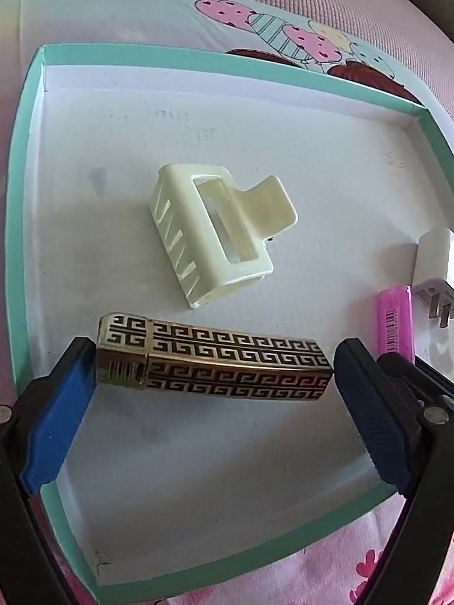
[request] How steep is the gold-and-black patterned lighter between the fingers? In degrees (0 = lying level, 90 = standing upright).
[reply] 4°
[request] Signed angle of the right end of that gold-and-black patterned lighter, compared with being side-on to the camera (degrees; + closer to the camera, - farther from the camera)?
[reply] -16
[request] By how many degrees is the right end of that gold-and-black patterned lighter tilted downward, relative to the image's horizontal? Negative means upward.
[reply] 8
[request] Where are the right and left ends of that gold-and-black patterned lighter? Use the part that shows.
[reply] <331, 374> and <96, 343>
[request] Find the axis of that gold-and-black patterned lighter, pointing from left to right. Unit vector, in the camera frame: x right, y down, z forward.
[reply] x=0.95, y=0.17, z=0.26
